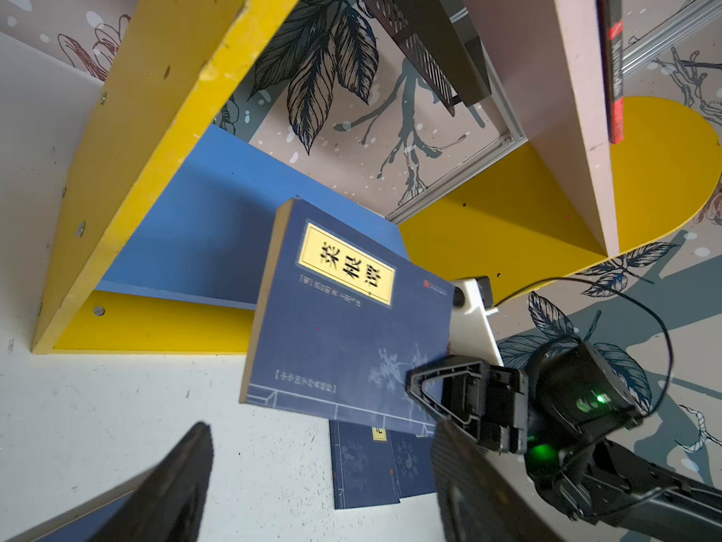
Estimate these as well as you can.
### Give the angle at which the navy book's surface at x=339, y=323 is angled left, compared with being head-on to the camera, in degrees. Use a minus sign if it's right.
-39

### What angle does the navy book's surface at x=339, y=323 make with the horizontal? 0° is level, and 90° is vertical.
22 degrees

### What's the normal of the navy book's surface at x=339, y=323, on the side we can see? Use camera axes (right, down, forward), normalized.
[0.67, -0.13, -0.73]

